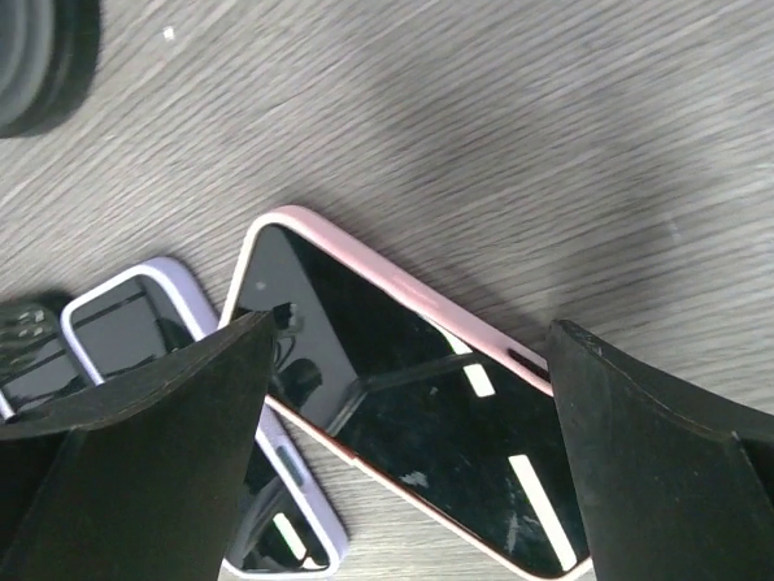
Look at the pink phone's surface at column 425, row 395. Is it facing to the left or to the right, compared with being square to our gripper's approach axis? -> to the left
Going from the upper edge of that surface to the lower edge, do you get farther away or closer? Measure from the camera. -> farther away
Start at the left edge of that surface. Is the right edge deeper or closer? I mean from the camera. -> closer
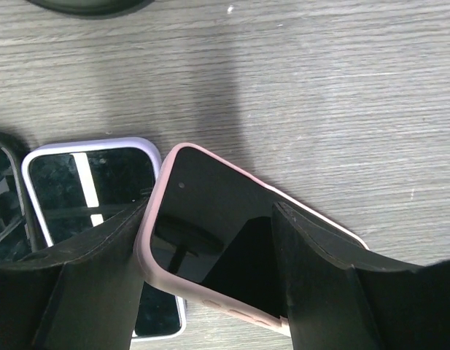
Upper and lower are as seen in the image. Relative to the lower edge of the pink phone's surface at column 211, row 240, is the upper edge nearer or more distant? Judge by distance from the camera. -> more distant
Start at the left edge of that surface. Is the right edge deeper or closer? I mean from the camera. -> deeper
